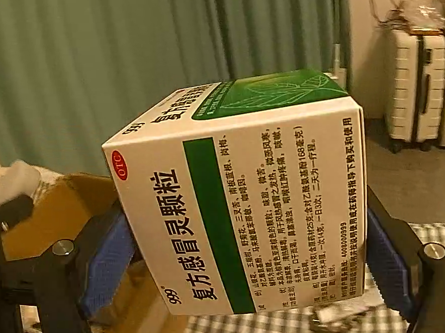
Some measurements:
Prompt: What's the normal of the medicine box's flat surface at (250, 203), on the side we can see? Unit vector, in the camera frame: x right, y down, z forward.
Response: x=-0.13, y=0.40, z=-0.91

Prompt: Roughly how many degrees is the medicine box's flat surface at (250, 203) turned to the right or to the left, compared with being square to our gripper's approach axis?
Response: To the left by 2 degrees

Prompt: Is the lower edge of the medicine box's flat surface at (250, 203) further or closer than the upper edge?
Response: Further

